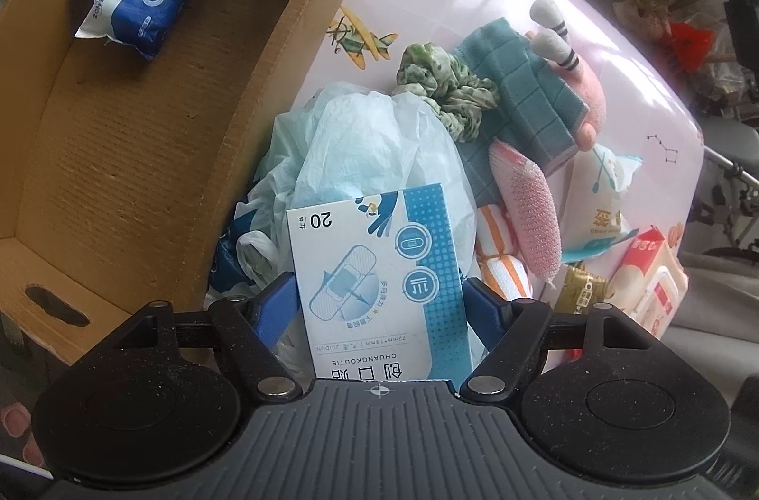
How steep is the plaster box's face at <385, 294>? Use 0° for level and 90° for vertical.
16 deg
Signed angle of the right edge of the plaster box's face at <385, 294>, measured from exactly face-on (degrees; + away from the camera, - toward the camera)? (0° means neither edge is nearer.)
0
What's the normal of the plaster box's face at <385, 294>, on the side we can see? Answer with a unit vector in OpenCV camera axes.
(-0.02, -0.01, -1.00)
